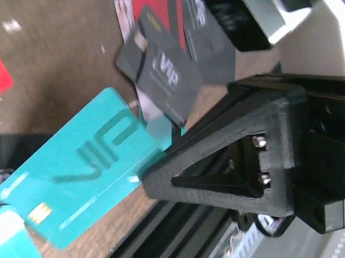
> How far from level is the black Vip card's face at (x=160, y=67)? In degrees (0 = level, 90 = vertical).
0 degrees
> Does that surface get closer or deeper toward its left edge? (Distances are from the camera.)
closer
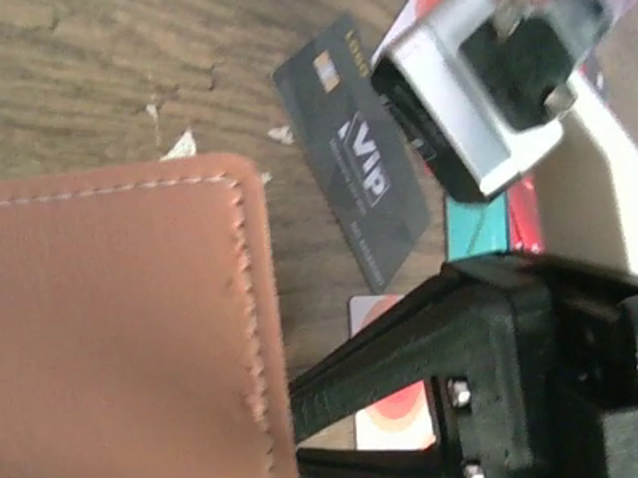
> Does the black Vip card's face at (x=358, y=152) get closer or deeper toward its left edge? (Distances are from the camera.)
closer
